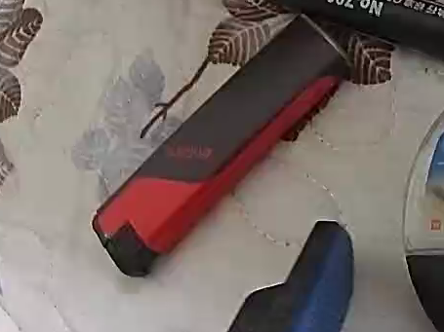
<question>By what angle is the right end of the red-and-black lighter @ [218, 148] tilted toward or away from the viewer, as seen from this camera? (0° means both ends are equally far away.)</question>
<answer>6° toward.</answer>
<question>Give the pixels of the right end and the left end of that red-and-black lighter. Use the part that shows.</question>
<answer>[332, 41] and [109, 259]</answer>
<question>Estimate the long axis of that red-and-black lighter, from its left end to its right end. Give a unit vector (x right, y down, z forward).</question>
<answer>(0.72, -0.69, -0.12)</answer>
